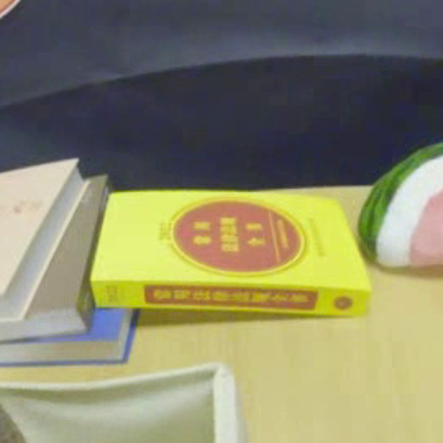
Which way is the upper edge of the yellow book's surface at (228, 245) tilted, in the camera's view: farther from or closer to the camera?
farther
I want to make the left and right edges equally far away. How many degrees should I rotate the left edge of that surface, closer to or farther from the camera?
turn it farther from the camera by 6 deg
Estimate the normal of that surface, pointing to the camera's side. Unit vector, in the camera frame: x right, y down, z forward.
(0.04, -0.82, -0.57)
